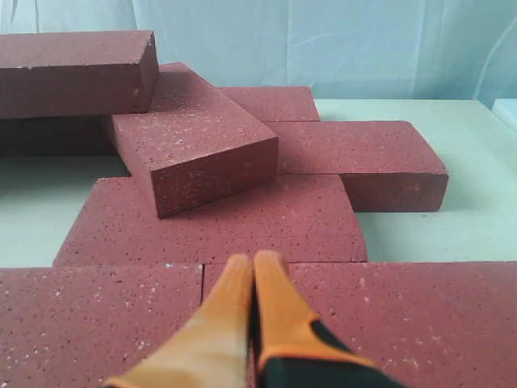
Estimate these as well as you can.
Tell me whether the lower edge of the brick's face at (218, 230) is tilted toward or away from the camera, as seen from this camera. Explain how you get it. Normal (right, down, forward): [0.01, -0.80, -0.60]
Result: Toward.
